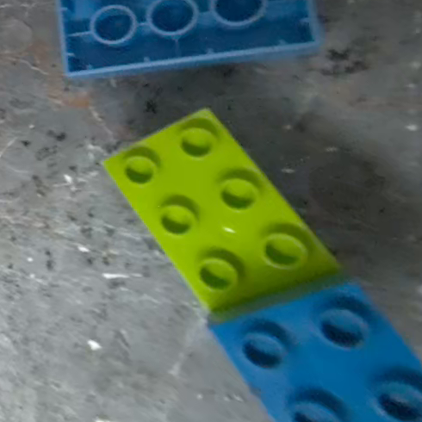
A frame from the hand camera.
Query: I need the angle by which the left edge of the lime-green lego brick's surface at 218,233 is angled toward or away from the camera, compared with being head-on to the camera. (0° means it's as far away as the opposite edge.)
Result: 5° away from the camera
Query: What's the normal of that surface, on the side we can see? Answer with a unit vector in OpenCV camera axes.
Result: [-0.09, 0.01, -1.00]
